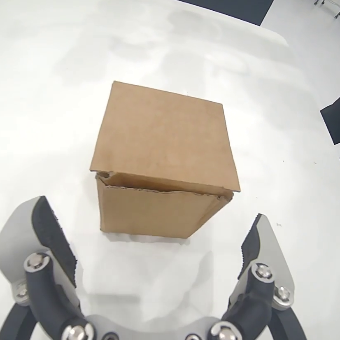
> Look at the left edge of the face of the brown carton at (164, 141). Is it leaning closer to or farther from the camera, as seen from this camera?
Closer to the camera.
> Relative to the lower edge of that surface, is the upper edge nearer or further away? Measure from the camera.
Further away.
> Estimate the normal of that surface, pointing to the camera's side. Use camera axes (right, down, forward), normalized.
(0.22, -0.63, -0.75)
